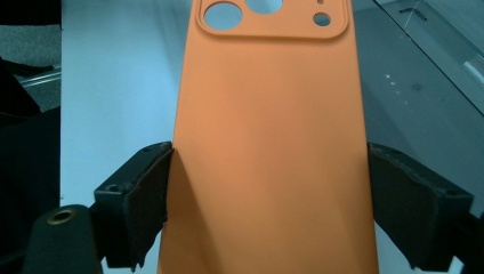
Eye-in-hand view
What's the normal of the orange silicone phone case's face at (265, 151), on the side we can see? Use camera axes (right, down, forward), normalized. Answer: [-0.02, -0.26, -0.96]
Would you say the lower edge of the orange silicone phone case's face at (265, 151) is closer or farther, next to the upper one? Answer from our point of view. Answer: closer
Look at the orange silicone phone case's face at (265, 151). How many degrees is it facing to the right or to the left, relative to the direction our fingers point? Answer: left by 2°
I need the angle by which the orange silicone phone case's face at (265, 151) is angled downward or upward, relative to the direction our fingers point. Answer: up by 33°
